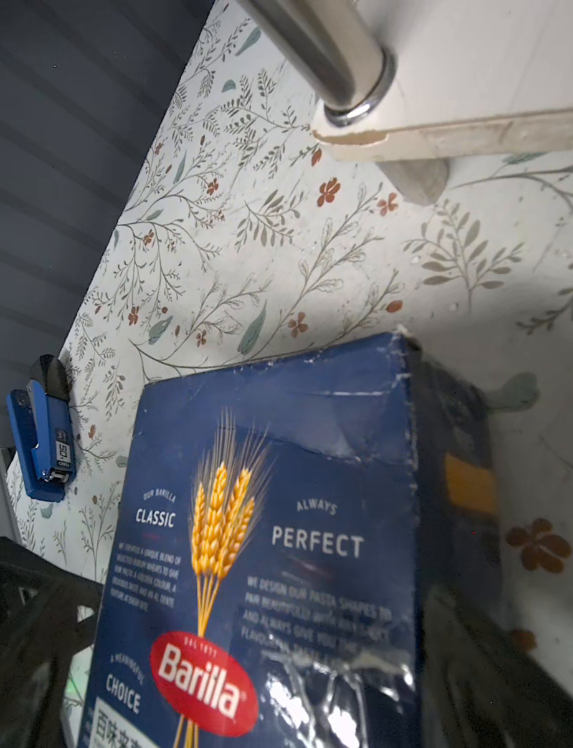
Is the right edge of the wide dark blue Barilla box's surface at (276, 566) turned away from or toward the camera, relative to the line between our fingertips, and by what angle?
Toward by 43 deg
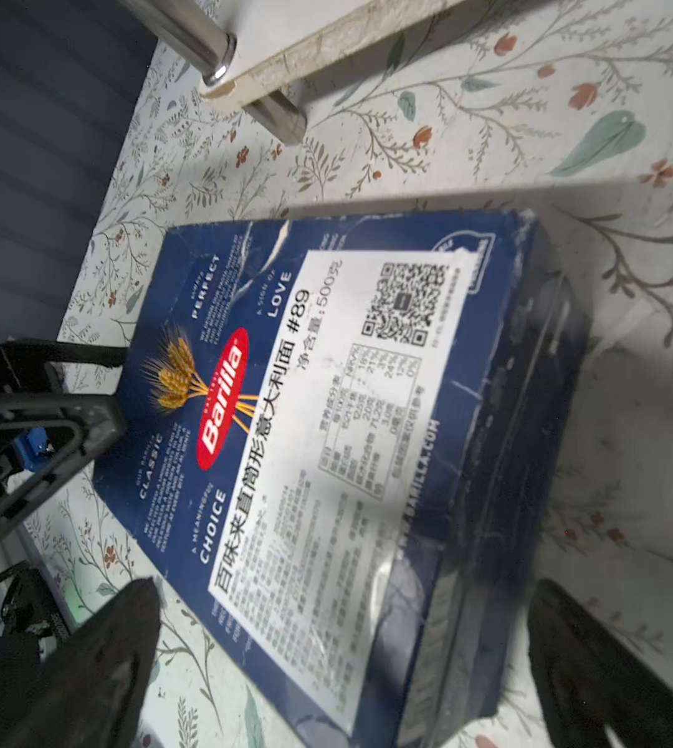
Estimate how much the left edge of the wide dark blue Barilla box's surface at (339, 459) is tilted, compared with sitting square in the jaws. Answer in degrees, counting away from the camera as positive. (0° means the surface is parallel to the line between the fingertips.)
38
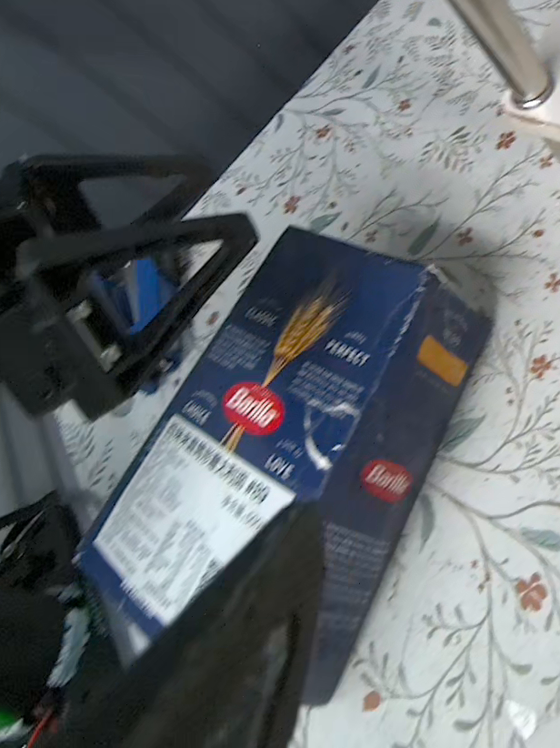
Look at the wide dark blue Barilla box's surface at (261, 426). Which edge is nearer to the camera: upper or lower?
Lower
